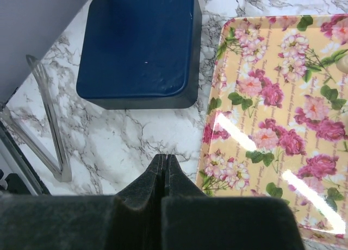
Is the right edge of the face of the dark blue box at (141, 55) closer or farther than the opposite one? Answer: Closer.
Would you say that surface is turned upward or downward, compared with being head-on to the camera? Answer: Upward.
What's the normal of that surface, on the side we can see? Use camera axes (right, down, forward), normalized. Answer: (-0.30, -0.20, -0.93)
